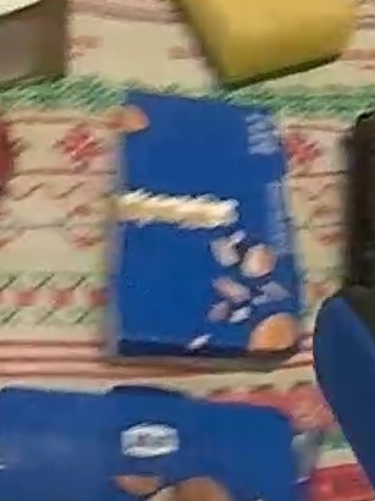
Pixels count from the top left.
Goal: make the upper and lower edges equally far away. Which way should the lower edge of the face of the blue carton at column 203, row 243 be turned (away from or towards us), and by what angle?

turn it away from us by 28°

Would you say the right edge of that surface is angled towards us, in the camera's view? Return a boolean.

false

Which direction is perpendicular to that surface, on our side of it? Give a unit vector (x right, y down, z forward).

x=0.25, y=-0.45, z=-0.86

